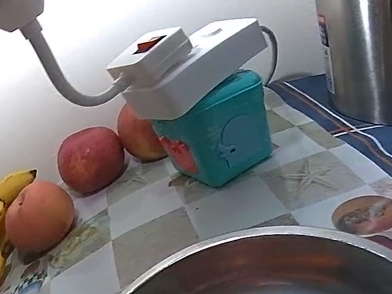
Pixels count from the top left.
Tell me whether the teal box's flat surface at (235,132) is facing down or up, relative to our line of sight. Down
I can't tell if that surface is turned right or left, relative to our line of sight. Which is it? Right
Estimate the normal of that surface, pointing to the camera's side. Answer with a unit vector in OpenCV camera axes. x=0.58, y=0.27, z=-0.77
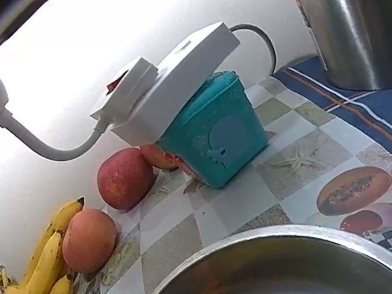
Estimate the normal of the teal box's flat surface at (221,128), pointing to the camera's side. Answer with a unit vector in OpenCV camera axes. x=0.46, y=0.19, z=-0.87
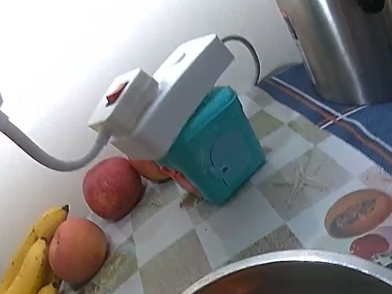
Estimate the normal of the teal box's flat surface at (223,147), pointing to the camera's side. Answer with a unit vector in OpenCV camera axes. x=0.54, y=0.19, z=-0.82
